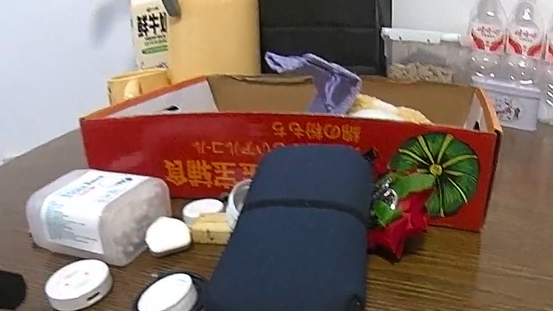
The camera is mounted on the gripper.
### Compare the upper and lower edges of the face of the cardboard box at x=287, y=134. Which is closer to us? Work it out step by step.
Normal (right, down, forward): (-0.35, 0.34, -0.87)
Result: The upper edge

